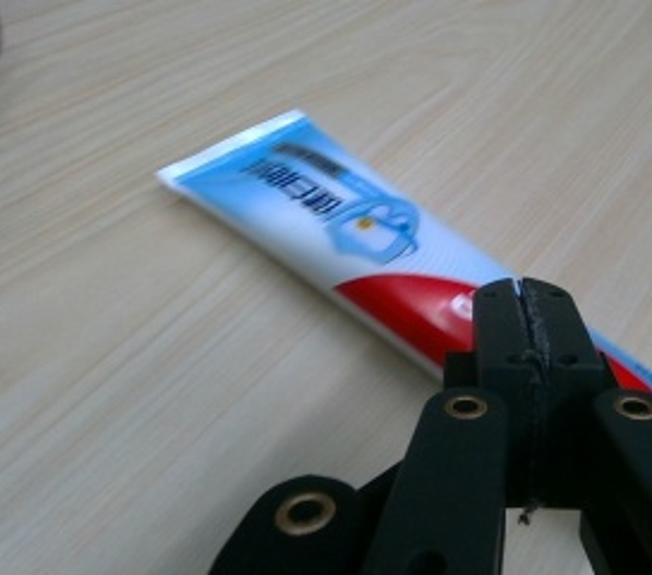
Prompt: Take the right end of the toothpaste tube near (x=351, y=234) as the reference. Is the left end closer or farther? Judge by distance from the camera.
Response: farther

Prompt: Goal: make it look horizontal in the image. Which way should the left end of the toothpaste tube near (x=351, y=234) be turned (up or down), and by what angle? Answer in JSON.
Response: {"turn": "down", "degrees": 37}

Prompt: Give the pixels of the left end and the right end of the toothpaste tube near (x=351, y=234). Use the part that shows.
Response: (x=199, y=120) and (x=482, y=332)

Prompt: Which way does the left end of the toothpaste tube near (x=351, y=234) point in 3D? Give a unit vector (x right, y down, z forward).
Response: (-0.64, -0.54, 0.54)

